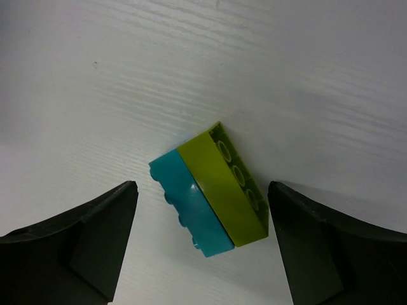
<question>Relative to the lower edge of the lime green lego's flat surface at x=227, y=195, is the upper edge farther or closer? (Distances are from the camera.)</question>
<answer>closer</answer>
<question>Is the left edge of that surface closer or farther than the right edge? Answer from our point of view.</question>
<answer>farther</answer>
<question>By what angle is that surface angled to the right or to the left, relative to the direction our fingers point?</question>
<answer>15 degrees to the left</answer>
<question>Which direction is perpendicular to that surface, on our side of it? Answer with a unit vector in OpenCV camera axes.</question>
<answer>[-0.23, 0.26, -0.94]</answer>
